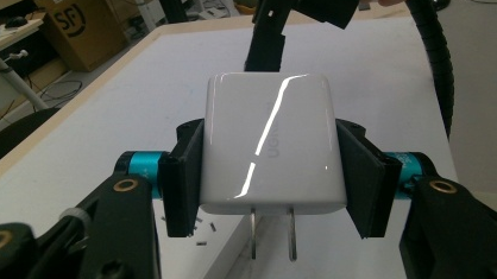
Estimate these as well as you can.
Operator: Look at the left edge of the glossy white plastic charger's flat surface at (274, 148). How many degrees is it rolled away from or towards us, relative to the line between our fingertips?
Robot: 1° away from us.
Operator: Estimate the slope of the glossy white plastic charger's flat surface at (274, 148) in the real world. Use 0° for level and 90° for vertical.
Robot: 26°.
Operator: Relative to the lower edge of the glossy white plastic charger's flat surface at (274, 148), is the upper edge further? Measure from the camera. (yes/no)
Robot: Yes.
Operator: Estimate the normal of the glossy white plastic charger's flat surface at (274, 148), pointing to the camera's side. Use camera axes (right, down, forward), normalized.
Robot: [0.00, -0.41, -0.91]
